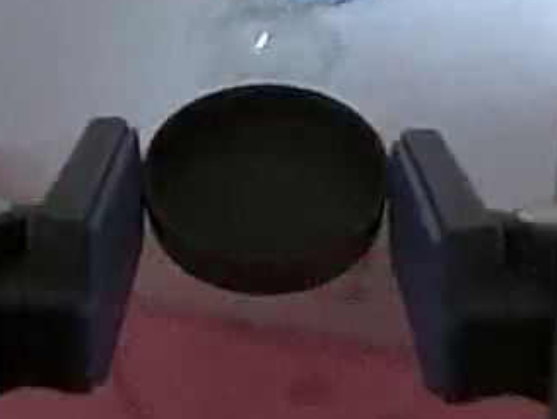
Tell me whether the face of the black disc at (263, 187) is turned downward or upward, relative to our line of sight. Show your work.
Normal (right, down, forward): (-0.01, -0.48, -0.88)
Result: up
